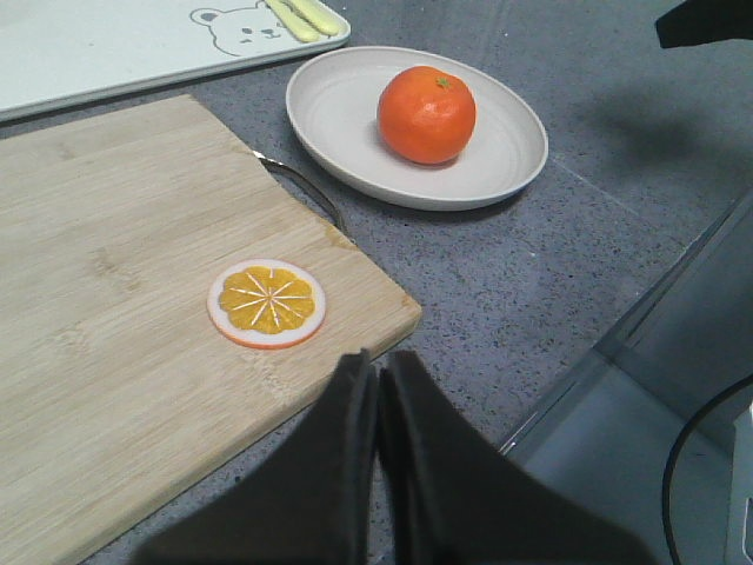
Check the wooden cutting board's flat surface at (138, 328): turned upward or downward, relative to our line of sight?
upward
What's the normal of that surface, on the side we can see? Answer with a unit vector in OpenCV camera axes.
x=0.16, y=-0.66, z=-0.74
